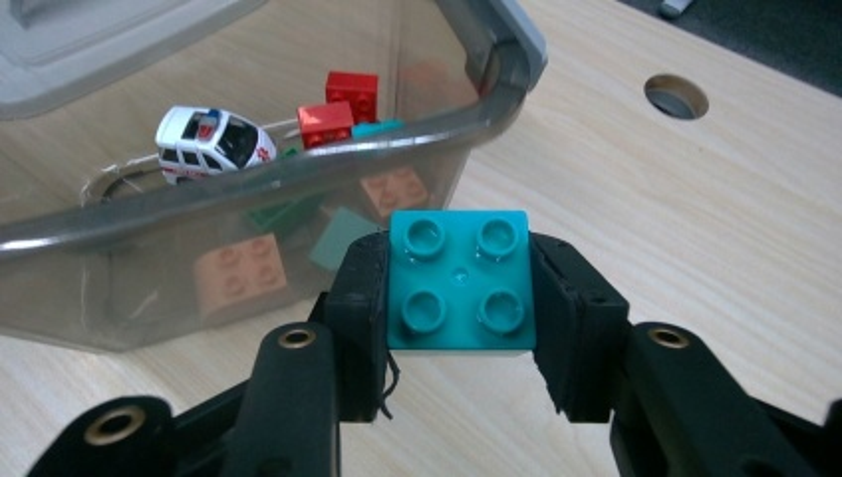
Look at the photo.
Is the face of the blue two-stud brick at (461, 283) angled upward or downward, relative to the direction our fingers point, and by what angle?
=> 40 deg upward
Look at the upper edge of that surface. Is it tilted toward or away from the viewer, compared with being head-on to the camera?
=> Away from the viewer
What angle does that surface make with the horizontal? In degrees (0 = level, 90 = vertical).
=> 8 deg
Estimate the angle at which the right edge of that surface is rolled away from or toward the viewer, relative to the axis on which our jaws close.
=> 2 deg toward the viewer
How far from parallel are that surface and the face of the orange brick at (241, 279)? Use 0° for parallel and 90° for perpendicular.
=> 90 deg
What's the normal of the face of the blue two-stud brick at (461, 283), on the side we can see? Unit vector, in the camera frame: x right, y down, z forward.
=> (-0.03, -0.38, -0.92)
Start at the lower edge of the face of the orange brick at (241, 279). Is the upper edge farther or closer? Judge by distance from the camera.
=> Closer
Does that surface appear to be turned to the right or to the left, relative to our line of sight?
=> To the right
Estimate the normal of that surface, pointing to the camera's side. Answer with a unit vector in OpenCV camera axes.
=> (0.34, 0.87, -0.36)
